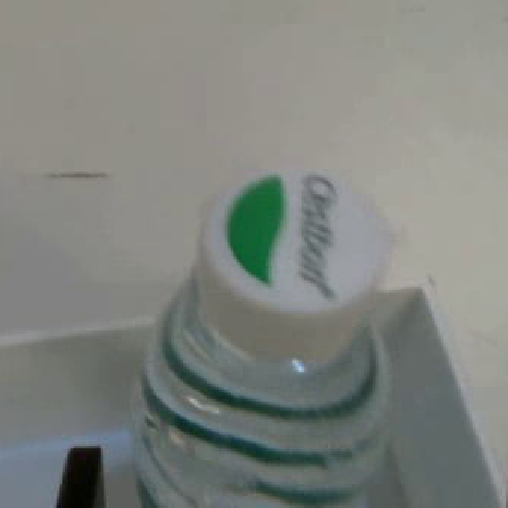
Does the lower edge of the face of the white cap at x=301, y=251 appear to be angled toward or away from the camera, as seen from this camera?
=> Toward the camera.
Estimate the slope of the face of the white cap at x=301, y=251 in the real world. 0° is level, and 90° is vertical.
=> 2°.
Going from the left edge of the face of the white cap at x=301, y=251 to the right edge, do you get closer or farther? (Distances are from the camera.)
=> Farther.
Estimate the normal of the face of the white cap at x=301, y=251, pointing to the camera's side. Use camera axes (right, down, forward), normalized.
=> x=0.08, y=-0.54, z=-0.84
